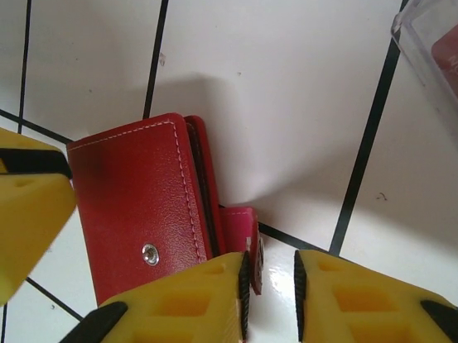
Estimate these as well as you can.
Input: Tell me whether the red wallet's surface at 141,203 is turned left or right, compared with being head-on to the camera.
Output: Left
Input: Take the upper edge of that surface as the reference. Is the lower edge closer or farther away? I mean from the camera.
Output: Farther away
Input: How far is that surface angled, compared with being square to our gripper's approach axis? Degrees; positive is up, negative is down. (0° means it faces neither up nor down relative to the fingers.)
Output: 18
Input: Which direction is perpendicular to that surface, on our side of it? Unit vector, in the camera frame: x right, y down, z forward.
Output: (-0.51, 0.20, -0.84)
